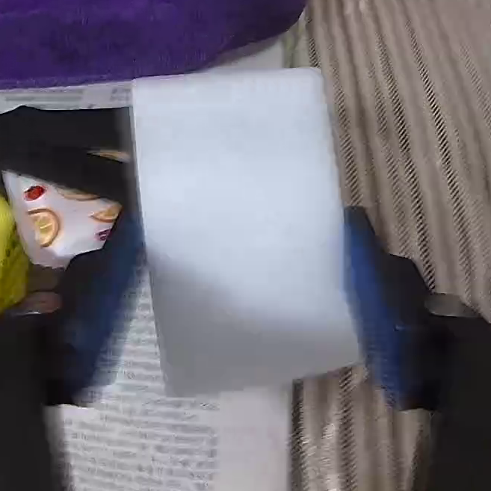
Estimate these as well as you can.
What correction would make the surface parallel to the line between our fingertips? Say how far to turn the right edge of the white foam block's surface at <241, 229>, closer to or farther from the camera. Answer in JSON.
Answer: {"turn": "closer", "degrees": 3}
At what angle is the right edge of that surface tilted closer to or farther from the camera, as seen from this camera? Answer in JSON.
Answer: {"direction": "farther", "degrees": 3}
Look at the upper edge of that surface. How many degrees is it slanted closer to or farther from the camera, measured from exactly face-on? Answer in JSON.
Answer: {"direction": "closer", "degrees": 5}
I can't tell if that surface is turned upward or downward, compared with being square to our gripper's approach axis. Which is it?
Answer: Up
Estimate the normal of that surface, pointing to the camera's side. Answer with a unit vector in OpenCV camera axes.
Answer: (0.07, 0.11, -0.99)
